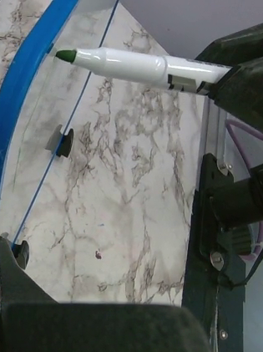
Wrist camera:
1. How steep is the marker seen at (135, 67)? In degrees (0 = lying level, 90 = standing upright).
17 deg.
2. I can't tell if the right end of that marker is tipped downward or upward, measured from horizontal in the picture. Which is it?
Downward.
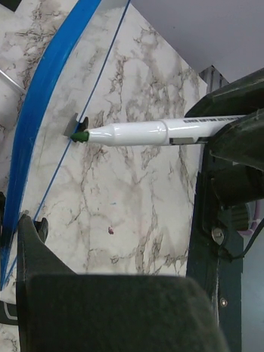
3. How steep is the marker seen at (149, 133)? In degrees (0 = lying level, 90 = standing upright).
18 deg.
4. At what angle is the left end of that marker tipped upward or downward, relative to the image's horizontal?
4 deg downward.
